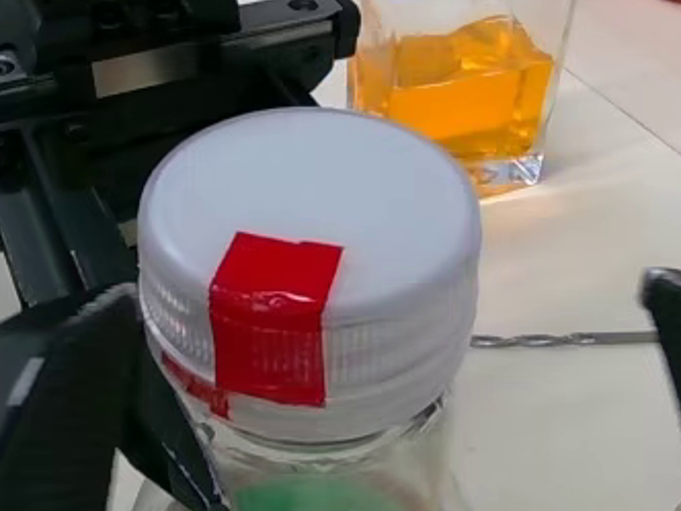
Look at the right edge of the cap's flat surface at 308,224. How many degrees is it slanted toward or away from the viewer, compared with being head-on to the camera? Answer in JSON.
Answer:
{"direction": "none", "degrees": 0}
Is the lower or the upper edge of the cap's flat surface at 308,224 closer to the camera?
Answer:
Lower
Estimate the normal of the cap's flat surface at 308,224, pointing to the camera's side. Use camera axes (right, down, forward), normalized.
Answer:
(0.03, -0.71, -0.70)
